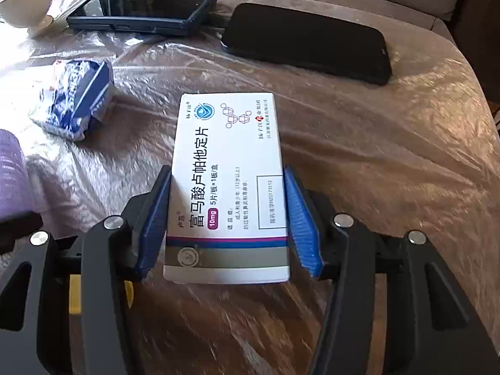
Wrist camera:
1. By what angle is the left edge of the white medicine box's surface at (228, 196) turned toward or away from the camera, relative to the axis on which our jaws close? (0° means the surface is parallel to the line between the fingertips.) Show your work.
Normal (right, down, forward): x=0.05, y=-0.32, z=-0.95
Line between the fingertips: x=1.00, y=-0.01, z=0.08
Result: away from the camera by 2 deg
